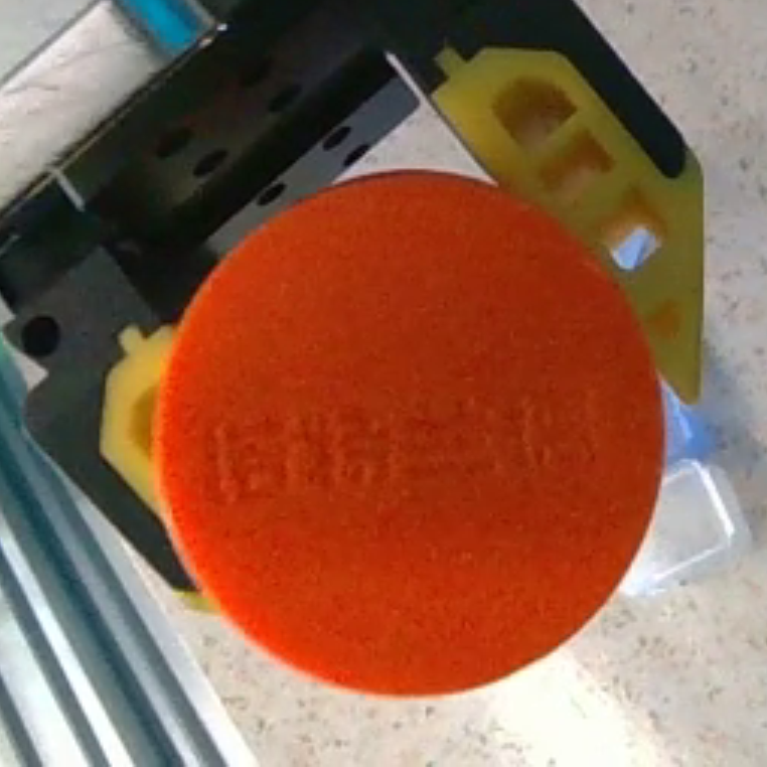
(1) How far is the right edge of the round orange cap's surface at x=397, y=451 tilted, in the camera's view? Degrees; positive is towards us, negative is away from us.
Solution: 2
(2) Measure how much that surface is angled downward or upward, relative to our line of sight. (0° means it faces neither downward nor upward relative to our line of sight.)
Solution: 11 degrees down
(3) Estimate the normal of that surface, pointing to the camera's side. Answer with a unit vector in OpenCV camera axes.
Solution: (-0.05, 0.13, -0.99)
